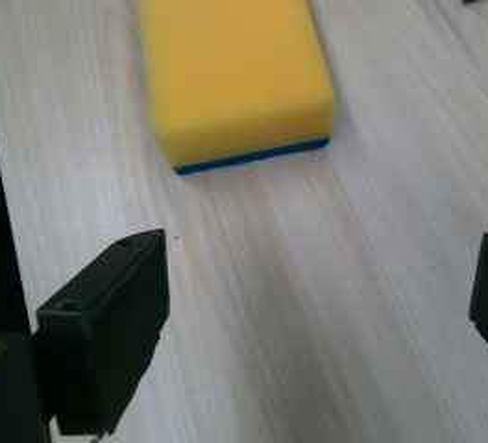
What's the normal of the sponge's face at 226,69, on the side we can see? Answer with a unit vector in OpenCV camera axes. x=-0.10, y=-0.29, z=-0.95
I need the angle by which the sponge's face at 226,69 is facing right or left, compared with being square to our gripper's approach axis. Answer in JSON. {"direction": "left", "degrees": 2}
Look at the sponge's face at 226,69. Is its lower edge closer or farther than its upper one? closer
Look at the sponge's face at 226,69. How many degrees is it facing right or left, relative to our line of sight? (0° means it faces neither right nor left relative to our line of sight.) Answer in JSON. {"direction": "left", "degrees": 10}
